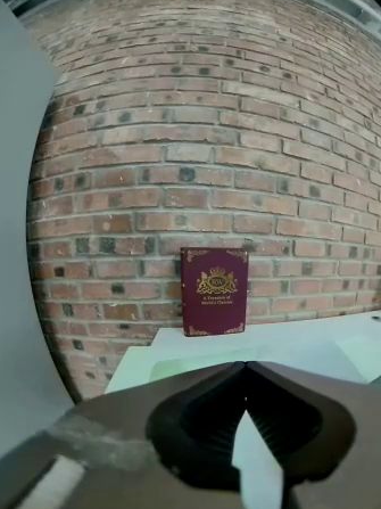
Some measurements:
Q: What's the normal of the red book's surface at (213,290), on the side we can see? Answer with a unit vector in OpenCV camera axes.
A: x=-0.03, y=0.07, z=-1.00
